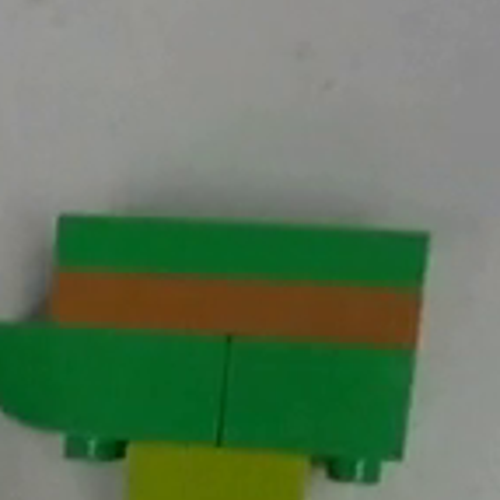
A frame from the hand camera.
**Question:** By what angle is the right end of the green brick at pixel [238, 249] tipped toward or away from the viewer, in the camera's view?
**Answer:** toward by 4°

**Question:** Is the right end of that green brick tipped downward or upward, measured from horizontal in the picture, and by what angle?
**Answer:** down by 4°

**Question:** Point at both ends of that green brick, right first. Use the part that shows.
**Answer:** [425, 261] and [57, 238]

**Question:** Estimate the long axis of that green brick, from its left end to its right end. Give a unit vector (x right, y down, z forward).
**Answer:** (1.00, 0.08, -0.05)

